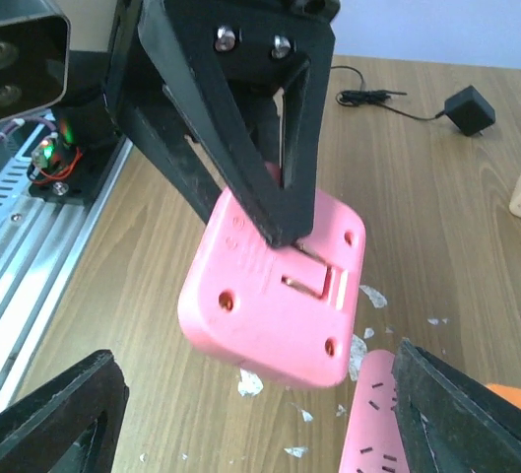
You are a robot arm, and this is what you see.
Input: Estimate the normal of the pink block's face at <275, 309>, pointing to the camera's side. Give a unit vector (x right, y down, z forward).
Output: (0.48, -0.35, -0.81)
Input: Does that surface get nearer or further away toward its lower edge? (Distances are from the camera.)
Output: nearer
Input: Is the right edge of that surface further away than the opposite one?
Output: yes
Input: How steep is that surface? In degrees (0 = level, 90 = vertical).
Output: 30°
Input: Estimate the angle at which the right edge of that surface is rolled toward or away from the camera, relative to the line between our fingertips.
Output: away from the camera by 29°
